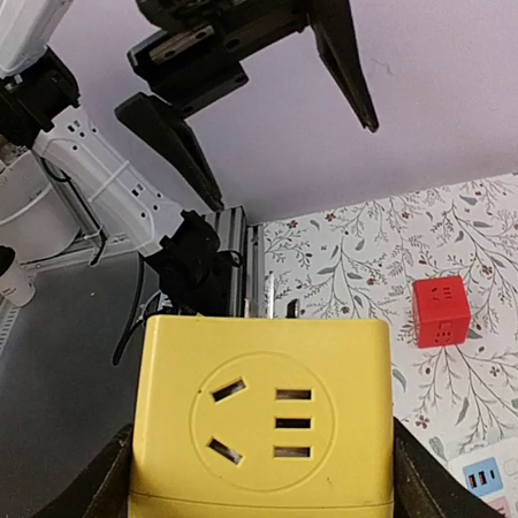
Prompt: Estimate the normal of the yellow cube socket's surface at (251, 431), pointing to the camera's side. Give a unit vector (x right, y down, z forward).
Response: x=-0.04, y=-0.39, z=-0.92

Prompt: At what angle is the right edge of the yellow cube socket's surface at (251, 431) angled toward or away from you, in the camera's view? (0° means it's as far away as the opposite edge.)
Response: 3 degrees toward.

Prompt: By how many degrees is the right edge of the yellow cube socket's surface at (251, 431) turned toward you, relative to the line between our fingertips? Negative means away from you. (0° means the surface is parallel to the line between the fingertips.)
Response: 2

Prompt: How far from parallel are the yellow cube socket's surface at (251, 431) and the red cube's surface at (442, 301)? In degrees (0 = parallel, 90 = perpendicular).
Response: 25 degrees.

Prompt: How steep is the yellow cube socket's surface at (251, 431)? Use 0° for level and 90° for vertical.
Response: 25 degrees.

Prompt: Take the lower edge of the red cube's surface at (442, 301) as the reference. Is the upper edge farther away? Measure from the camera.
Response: Yes.

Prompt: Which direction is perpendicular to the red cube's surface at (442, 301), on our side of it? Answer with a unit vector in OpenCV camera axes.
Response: x=-0.27, y=-0.68, z=-0.68

